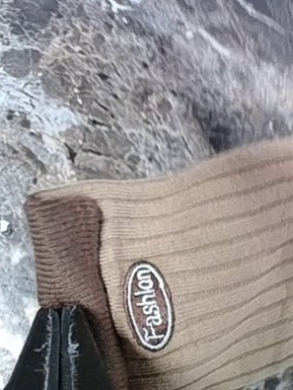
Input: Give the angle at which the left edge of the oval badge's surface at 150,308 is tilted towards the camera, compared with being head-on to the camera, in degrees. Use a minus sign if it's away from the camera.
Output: 4
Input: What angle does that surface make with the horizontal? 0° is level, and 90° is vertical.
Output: 7°.
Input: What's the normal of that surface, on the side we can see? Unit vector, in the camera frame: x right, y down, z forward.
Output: x=0.05, y=-0.35, z=-0.93
